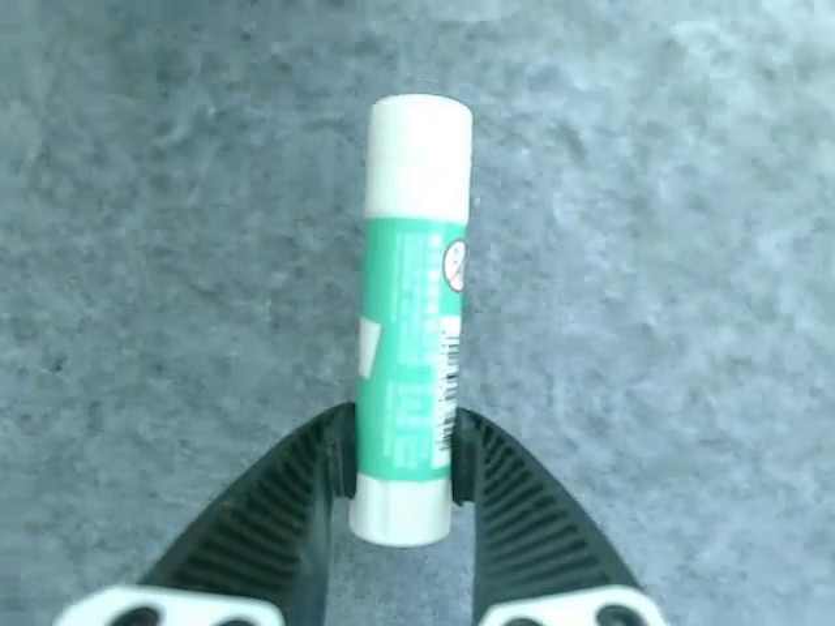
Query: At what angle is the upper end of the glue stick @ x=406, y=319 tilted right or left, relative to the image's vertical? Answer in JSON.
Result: {"direction": "right", "degrees": 4}
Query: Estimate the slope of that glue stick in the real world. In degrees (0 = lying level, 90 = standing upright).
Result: 1°.
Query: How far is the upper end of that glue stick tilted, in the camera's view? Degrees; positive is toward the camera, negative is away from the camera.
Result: 3
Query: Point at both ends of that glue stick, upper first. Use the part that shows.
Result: x=420, y=94 and x=392, y=545
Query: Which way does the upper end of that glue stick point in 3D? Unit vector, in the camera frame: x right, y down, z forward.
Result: x=0.06, y=-1.00, z=-0.04
